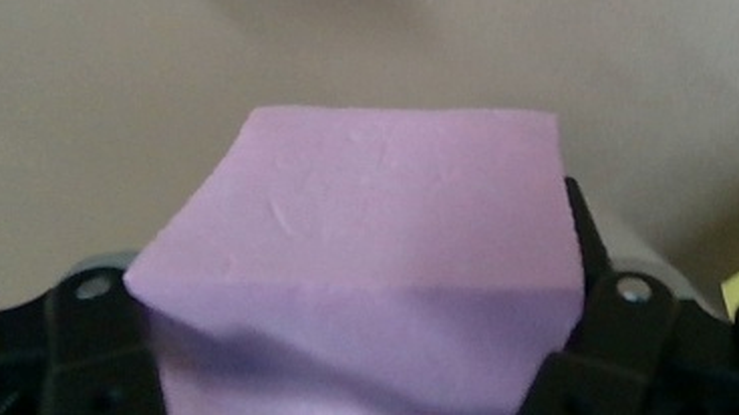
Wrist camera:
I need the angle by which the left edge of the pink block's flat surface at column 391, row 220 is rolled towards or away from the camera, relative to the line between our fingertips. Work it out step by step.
Normal (right, down, forward): x=-0.03, y=-0.86, z=-0.52
Line between the fingertips: x=0.99, y=0.00, z=-0.10
Result: 1 deg towards

